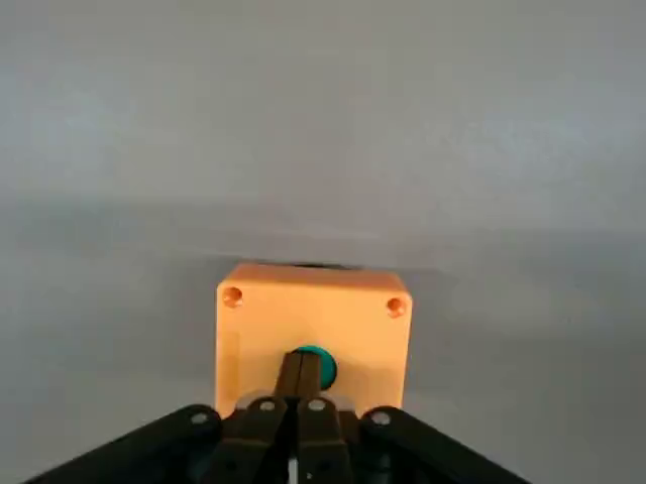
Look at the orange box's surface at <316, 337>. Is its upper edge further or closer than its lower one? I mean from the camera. Closer
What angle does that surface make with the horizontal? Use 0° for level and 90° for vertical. 2°
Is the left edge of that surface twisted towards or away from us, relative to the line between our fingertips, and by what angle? Towards us by 1°
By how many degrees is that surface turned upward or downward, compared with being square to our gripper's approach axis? Upward by 1°
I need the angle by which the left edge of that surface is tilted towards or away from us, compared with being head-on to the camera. Away from us by 2°
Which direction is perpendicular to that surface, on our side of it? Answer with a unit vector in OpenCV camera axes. (-0.01, 0.09, -1.00)
